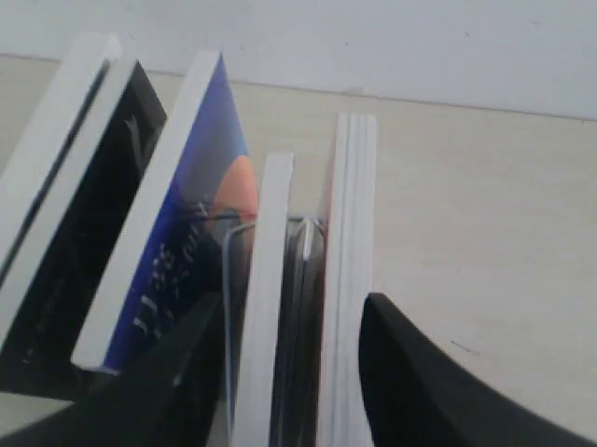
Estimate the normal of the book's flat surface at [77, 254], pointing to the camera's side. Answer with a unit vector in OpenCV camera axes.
x=0.98, y=0.15, z=-0.15
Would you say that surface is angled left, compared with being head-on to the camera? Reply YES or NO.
NO
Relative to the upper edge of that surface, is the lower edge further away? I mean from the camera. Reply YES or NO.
YES
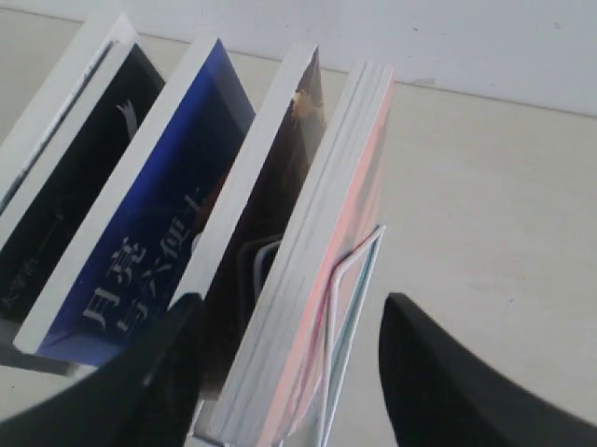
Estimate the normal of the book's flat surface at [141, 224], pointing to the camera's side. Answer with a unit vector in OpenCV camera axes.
x=0.91, y=0.26, z=-0.33
